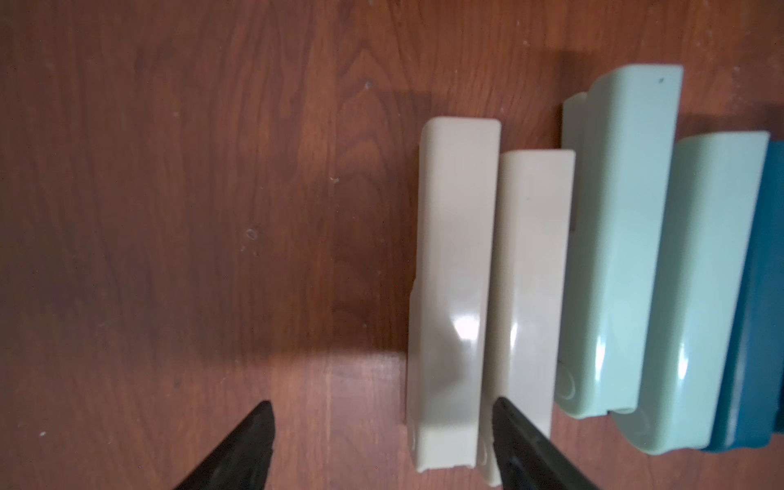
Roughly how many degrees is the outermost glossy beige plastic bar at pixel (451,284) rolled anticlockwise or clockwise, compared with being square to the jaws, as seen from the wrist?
clockwise by 4 deg

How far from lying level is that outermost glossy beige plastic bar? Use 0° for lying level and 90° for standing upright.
2 deg

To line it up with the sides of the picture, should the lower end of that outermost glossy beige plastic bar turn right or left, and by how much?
turn it right by 4 deg

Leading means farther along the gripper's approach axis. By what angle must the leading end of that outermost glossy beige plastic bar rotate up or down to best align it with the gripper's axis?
turn it down by 68 deg

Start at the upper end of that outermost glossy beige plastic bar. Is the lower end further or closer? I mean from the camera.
further

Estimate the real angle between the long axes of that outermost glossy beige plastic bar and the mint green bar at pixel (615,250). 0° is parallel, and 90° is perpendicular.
4 deg

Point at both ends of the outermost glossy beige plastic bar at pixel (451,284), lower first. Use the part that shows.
(438,476) and (462,116)

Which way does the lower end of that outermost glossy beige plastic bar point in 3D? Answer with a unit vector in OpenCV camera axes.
(-0.05, 1.00, 0.08)

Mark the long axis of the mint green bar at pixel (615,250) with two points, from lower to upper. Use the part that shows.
(594,425) and (636,64)

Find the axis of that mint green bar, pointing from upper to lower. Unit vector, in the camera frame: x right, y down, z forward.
(-0.01, 0.99, 0.13)

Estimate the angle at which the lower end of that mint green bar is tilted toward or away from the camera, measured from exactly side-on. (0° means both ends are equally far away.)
away by 8 deg

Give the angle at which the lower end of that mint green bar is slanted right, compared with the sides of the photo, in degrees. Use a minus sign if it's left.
-7

